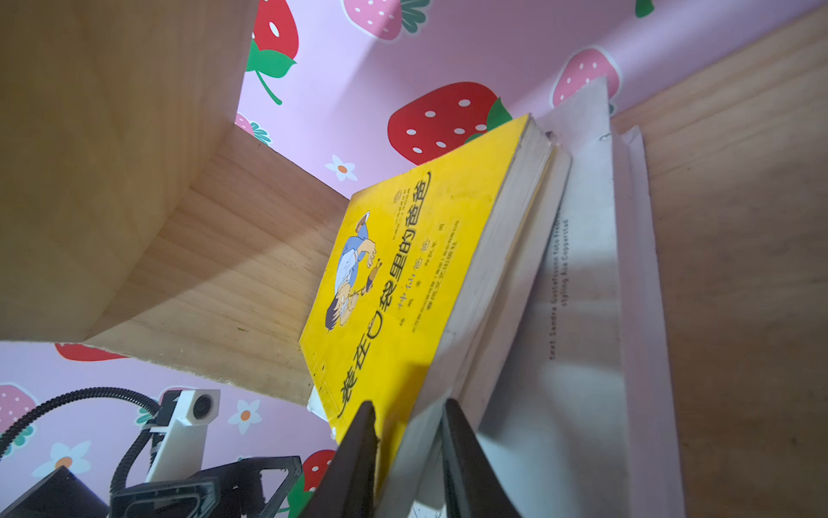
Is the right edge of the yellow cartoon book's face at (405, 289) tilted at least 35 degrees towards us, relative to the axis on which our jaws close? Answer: yep
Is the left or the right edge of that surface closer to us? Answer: right
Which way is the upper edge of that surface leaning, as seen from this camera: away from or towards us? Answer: away
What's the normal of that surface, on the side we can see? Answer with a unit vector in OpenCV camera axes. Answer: (-0.78, -0.44, -0.45)
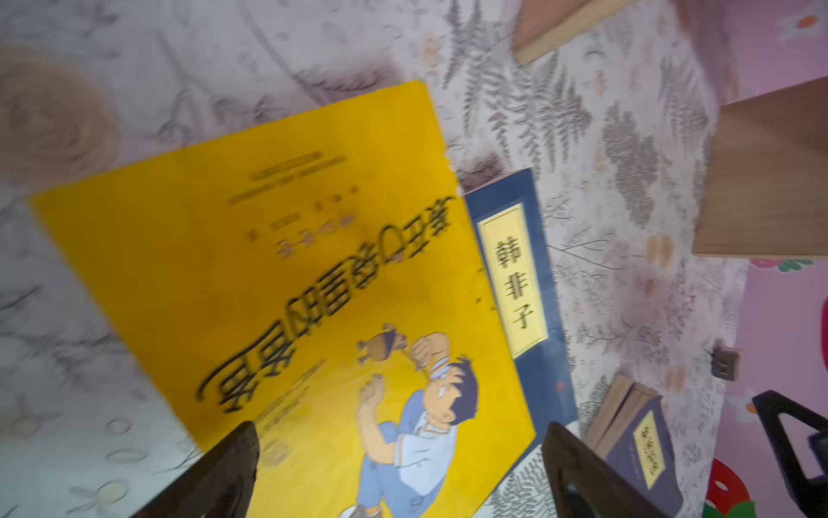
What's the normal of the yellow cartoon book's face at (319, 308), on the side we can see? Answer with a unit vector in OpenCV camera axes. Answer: (0.51, 0.05, -0.86)
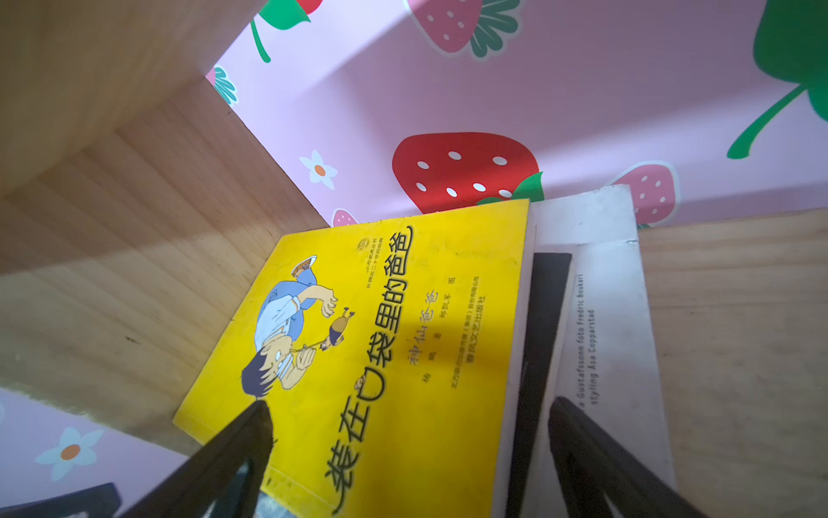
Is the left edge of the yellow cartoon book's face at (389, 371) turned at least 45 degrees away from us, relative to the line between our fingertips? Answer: nope
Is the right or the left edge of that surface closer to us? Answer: right
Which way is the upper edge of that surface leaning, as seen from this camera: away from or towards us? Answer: away
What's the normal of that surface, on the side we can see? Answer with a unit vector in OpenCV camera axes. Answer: (-0.46, -0.56, -0.69)
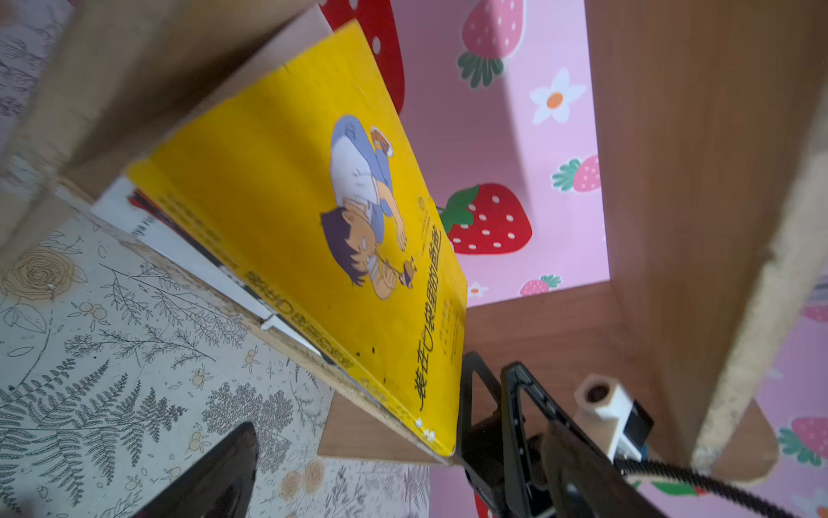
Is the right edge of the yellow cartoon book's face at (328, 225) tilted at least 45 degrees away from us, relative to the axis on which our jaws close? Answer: yep
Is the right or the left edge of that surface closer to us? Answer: left
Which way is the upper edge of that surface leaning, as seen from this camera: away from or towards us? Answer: away
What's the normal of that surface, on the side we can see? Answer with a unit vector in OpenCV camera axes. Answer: (0.88, -0.18, -0.43)
